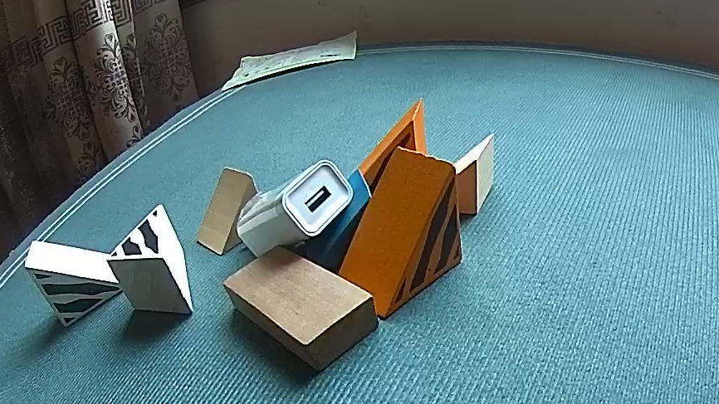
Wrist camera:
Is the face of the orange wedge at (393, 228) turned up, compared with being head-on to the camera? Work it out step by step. Normal (right, down, forward): [-0.65, -0.31, -0.69]
Result: Yes
